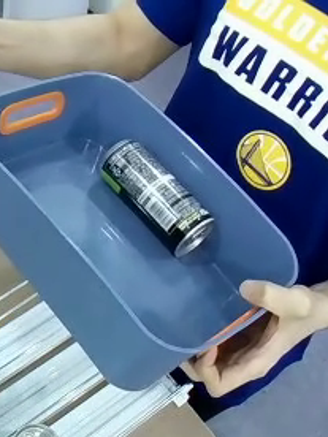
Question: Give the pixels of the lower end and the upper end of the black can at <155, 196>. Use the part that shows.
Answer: <200, 244> and <109, 150>

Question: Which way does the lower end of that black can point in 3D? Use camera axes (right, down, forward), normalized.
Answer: x=0.66, y=0.70, z=-0.28

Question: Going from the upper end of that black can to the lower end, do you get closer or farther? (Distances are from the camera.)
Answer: closer

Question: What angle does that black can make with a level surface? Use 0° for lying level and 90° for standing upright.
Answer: 3°

